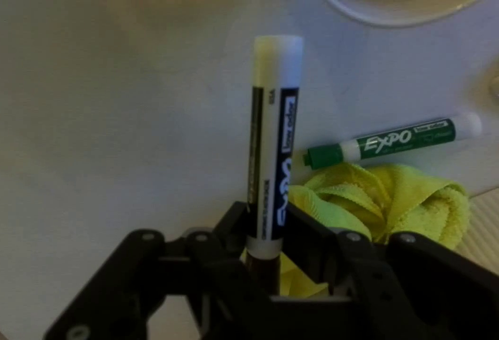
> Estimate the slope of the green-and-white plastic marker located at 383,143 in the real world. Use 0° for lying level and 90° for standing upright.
2°
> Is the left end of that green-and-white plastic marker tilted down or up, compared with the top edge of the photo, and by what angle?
down by 12°
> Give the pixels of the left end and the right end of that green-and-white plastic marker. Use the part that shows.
304,161 and 481,122
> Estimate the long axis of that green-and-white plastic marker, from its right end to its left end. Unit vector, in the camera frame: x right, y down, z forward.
(-0.97, 0.22, 0.04)
